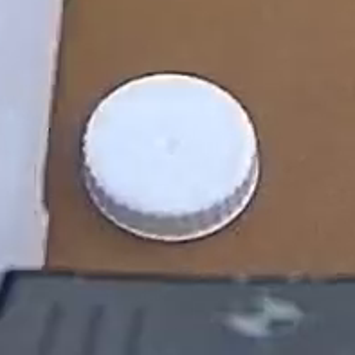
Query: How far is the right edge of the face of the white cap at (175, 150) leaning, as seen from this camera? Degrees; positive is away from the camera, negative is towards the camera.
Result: -2
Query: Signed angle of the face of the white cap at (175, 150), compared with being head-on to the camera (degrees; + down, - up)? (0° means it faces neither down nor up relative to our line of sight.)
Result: -25
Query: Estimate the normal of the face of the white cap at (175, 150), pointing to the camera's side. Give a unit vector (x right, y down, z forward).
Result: [-0.03, -0.40, -0.92]
